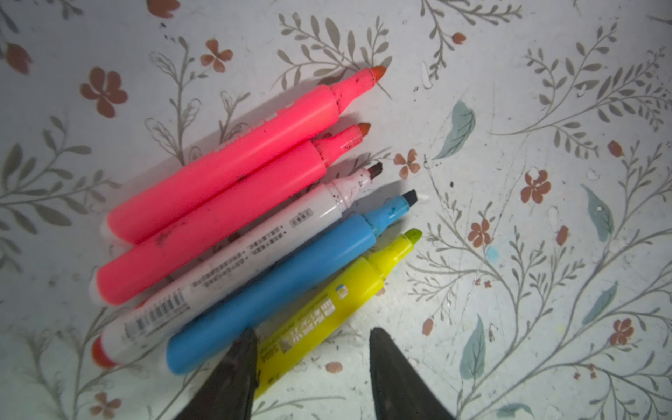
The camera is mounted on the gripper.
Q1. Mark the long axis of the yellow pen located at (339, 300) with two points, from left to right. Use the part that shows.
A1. (247, 382) and (418, 229)

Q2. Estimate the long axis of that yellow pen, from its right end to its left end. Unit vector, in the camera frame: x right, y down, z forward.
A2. [-0.77, 0.61, -0.16]

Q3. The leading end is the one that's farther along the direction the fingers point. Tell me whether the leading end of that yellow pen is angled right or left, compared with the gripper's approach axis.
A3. right

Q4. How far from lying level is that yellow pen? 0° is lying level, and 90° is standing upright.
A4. 4 degrees

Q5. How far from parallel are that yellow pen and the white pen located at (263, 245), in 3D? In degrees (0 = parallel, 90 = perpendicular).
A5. 6 degrees

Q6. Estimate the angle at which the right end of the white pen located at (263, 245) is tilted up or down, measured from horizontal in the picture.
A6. 34 degrees up

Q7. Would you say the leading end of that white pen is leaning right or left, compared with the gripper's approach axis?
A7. right

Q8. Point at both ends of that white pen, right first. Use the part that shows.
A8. (382, 164) and (94, 360)

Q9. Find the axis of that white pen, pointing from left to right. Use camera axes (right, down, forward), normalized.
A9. [0.83, -0.54, 0.13]

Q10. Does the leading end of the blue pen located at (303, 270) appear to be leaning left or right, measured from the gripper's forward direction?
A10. right

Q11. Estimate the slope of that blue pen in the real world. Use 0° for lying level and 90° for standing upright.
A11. 0 degrees

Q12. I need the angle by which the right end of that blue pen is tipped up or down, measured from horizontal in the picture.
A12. 34 degrees up

